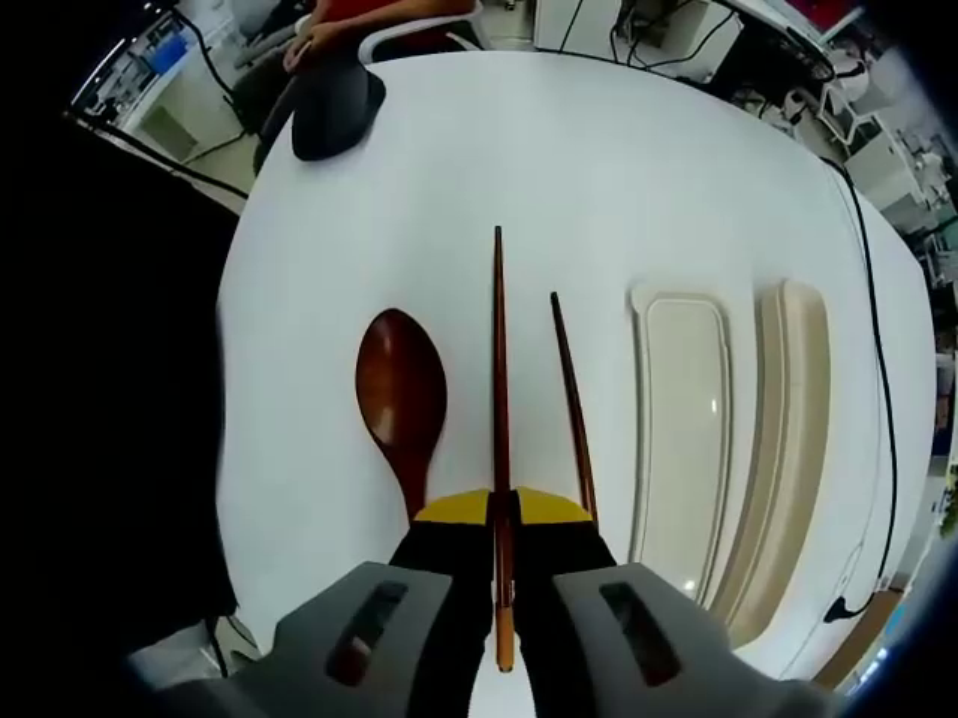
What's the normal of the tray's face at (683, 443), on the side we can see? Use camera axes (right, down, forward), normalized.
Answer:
(-0.08, -0.11, -0.99)
